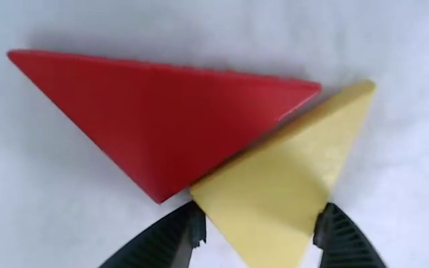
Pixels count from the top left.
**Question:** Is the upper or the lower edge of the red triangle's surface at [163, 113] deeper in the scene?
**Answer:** Lower.

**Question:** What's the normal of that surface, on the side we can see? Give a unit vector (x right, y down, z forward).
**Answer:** [-0.03, 0.36, -0.93]

